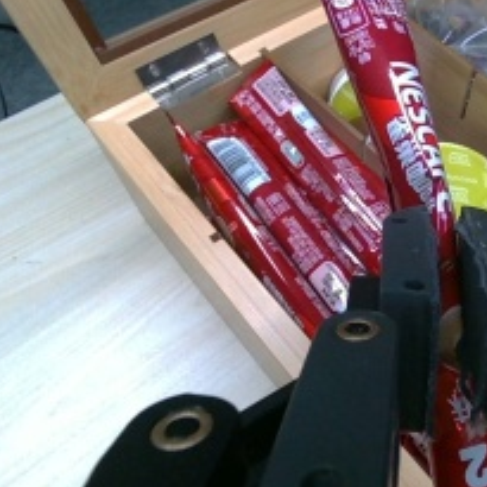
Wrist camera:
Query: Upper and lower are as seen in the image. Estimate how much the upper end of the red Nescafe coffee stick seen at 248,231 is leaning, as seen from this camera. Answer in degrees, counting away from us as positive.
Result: 29
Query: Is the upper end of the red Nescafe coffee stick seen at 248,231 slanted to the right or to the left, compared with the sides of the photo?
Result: Left
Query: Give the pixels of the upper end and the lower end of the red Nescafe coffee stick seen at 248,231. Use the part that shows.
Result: 172,126 and 319,330
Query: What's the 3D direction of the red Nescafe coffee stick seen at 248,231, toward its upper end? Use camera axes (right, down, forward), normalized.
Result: x=-0.51, y=-0.74, z=0.45
